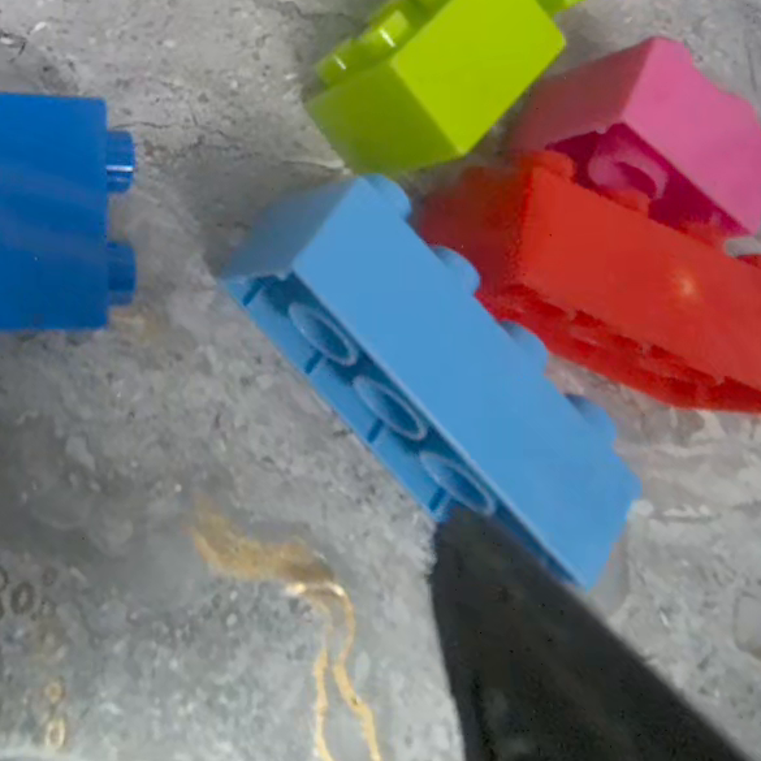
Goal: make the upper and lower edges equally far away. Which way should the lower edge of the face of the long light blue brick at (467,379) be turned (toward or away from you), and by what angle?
turn it 2 deg toward me
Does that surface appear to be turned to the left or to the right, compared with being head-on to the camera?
to the right
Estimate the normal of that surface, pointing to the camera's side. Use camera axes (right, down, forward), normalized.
[0.51, 0.04, -0.86]
